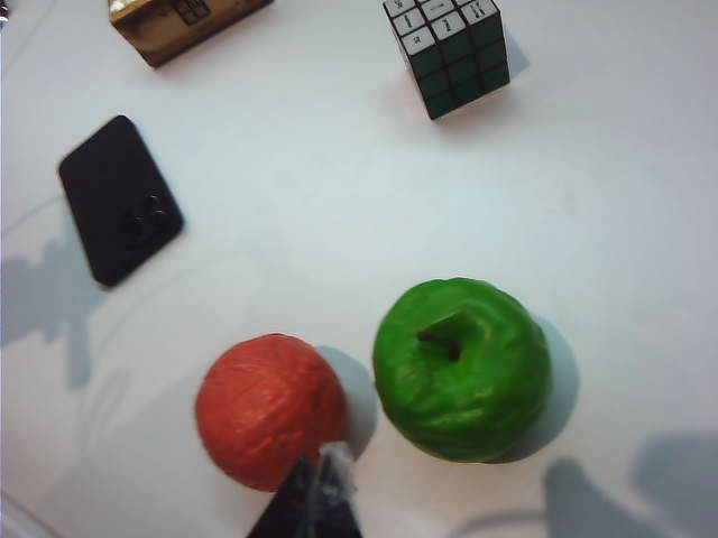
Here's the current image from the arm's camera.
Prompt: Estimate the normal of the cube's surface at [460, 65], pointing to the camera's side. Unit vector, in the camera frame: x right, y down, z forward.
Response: (0.28, 0.81, -0.52)

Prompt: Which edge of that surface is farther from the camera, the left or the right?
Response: right

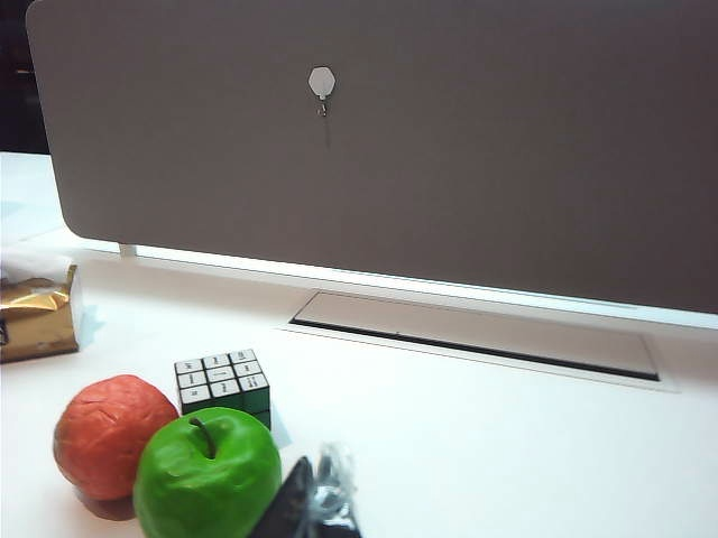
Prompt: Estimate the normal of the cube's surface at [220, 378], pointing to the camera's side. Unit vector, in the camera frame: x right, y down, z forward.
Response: (0.04, -0.94, -0.34)

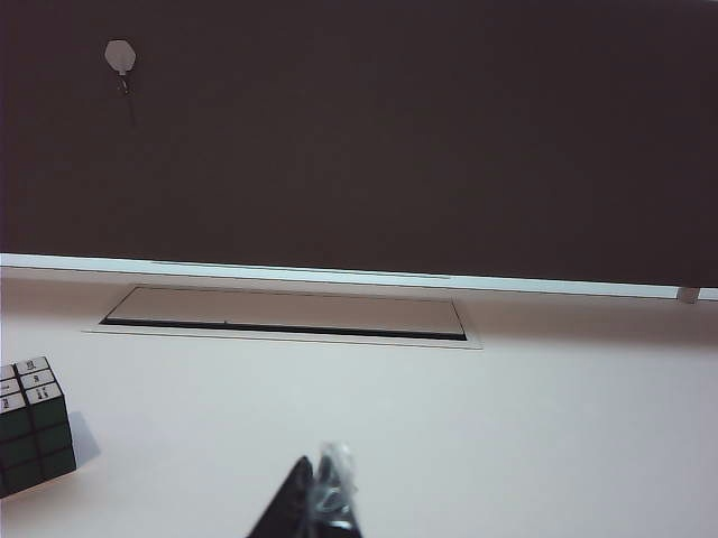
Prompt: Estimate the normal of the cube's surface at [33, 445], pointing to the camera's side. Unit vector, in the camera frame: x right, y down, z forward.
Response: (0.66, 0.29, -0.70)

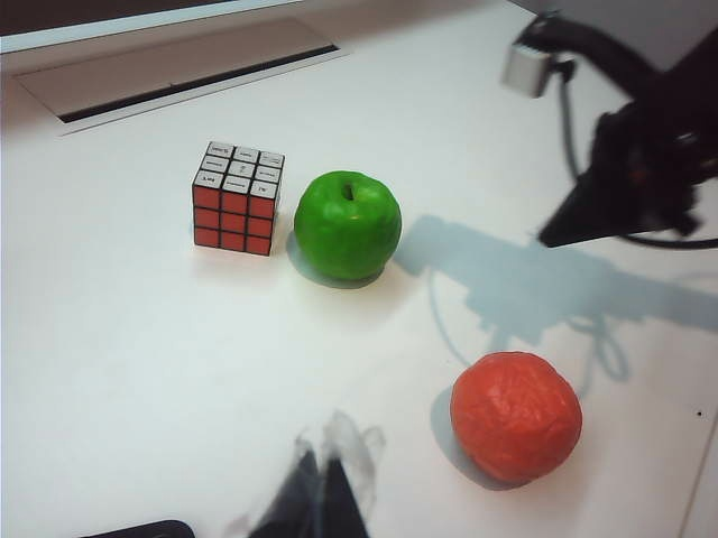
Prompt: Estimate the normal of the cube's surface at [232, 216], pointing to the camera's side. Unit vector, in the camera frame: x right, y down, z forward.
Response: (-0.01, 0.71, -0.70)

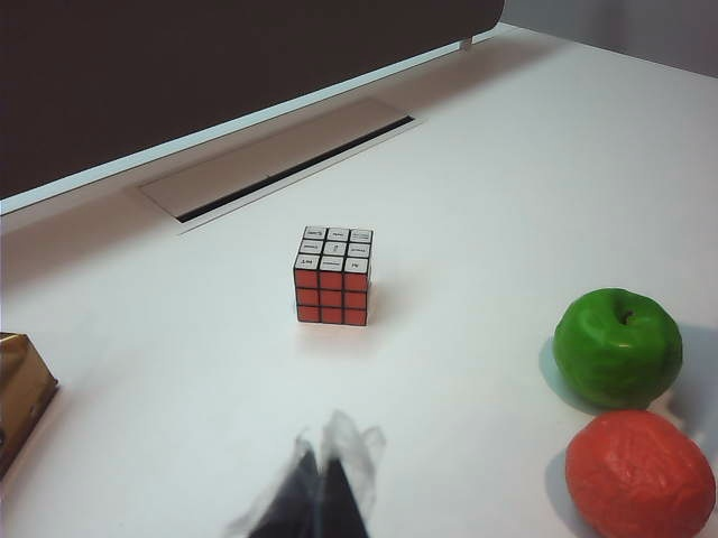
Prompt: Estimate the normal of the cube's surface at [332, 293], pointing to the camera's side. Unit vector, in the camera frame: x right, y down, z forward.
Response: (-0.08, 0.64, -0.76)

